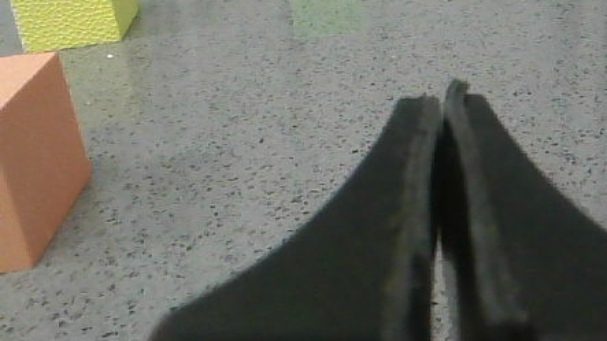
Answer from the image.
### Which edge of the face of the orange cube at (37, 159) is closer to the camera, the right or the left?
The left edge

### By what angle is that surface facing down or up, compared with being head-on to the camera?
Up by 6°

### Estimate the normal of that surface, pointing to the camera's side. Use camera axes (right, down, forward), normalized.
x=0.99, y=-0.08, z=-0.14

